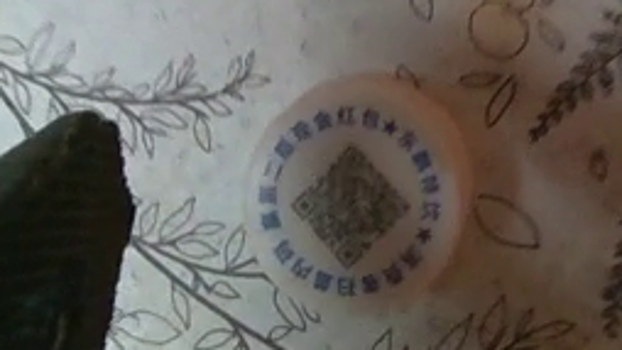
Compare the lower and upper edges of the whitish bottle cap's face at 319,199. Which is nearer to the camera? Upper.
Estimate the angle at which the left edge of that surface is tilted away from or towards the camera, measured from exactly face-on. 10° away.
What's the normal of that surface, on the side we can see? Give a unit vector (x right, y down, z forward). [-0.17, 0.17, -0.97]
